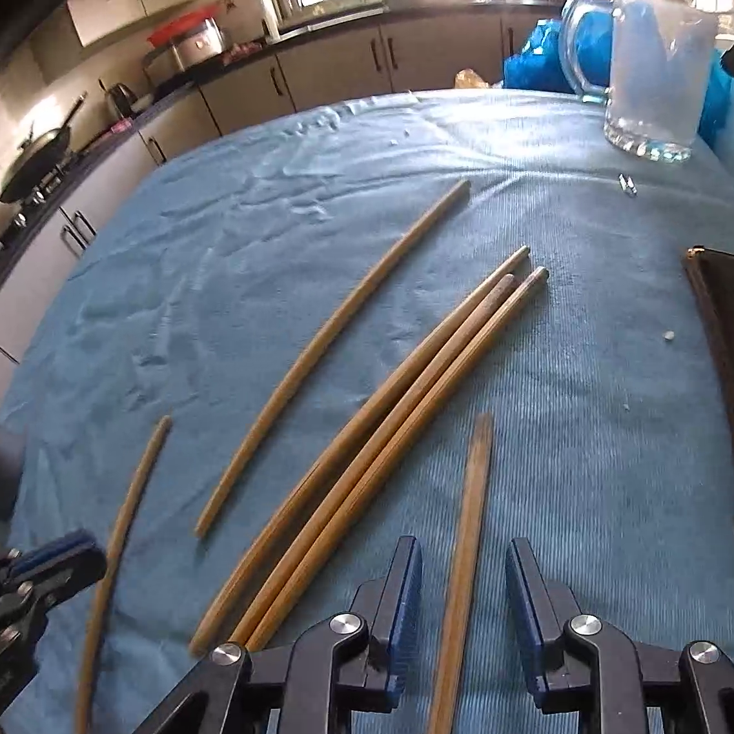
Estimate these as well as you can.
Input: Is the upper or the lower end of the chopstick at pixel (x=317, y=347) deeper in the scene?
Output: upper
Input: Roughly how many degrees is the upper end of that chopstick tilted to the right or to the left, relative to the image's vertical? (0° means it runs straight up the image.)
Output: 38 degrees right
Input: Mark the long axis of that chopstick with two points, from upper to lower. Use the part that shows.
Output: (x=468, y=181) and (x=196, y=535)
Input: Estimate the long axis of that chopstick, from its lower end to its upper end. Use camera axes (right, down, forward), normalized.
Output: [0.55, -0.77, 0.33]
